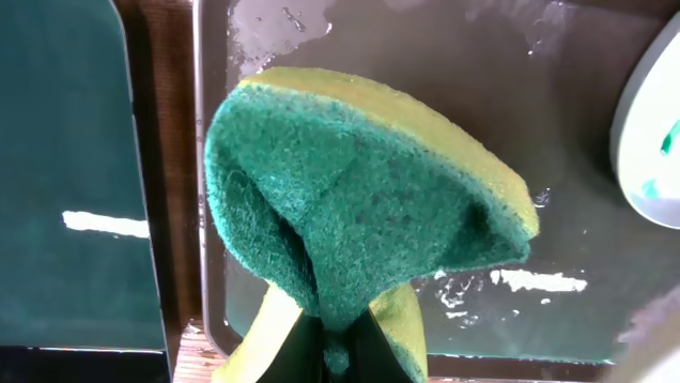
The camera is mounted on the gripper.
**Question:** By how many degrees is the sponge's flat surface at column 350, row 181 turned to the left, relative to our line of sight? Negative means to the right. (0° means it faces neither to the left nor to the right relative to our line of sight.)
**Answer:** 5

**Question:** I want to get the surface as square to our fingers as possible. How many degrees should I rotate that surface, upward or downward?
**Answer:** turn it 2 degrees upward

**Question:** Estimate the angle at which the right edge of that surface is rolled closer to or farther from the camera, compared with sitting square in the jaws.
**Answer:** 6 degrees closer to the camera

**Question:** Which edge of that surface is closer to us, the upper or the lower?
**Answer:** the upper edge

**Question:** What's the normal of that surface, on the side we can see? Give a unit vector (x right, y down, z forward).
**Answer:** [-0.10, 0.46, -0.88]

